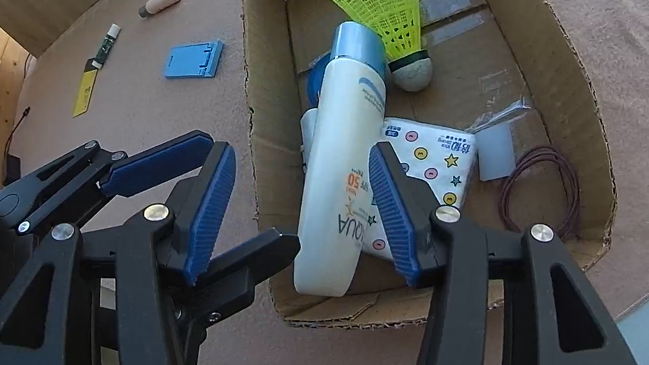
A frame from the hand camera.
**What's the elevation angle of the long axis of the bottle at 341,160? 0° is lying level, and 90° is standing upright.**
7°

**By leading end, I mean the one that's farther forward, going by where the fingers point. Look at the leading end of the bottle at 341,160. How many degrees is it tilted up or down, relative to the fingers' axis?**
45° up

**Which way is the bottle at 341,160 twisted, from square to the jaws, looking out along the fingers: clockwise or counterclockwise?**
Clockwise

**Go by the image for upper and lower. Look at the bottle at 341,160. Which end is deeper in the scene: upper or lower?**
Upper

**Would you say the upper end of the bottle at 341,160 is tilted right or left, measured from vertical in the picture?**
Right

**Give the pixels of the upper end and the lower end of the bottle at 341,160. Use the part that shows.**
360,22 and 316,295

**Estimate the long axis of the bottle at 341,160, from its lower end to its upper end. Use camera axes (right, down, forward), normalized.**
[0.17, -0.97, 0.18]

